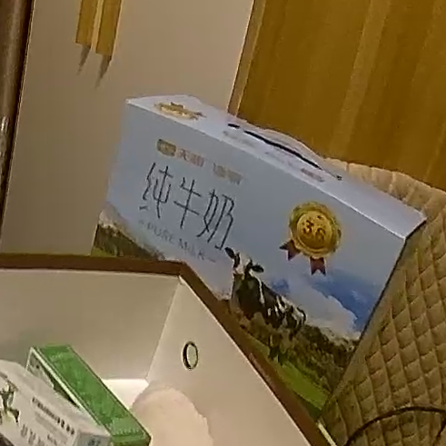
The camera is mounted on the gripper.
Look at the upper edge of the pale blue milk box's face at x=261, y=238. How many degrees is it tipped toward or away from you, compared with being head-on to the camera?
11° toward

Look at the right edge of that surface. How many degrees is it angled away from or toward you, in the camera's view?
22° toward

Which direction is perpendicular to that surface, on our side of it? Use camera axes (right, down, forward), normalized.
[-0.41, 0.16, -0.90]

